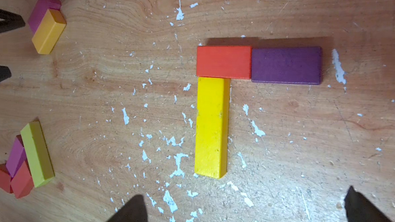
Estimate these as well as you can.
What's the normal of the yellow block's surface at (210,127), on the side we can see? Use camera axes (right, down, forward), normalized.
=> (-0.56, 0.09, -0.82)
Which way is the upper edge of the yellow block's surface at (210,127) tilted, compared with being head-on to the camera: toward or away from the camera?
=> toward
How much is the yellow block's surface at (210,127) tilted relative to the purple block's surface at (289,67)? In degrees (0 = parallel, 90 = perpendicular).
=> 2 degrees
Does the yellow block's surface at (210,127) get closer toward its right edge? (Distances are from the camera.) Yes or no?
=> yes
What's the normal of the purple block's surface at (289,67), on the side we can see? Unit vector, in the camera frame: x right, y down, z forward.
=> (-0.58, 0.11, -0.81)
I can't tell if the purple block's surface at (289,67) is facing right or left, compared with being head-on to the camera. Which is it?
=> left
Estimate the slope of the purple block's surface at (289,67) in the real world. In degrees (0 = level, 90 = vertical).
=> 1 degree
